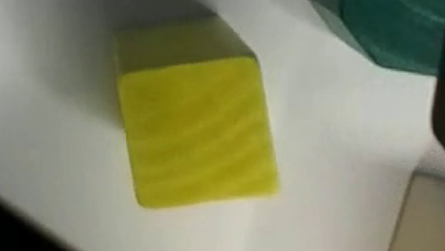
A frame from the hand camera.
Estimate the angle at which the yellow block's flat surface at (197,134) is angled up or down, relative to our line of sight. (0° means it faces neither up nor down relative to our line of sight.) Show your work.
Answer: Normal (right, down, forward): (0.04, 0.22, -0.97)
Result: 13 deg down
